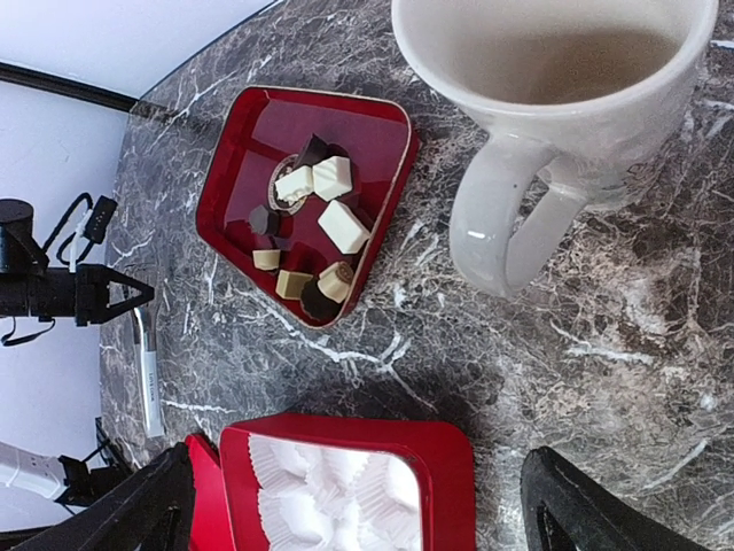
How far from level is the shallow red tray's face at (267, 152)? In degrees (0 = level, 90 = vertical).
0°.
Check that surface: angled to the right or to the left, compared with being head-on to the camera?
To the left.
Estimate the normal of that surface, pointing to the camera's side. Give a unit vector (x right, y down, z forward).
(-0.60, -0.07, -0.80)
